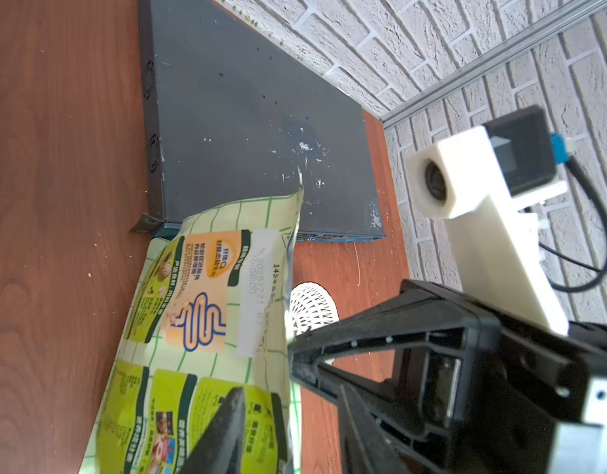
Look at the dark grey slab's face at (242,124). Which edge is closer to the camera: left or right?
Left.
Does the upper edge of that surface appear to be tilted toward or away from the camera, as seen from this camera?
Away.
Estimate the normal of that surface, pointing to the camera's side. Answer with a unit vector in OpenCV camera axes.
x=0.70, y=-0.22, z=-0.68
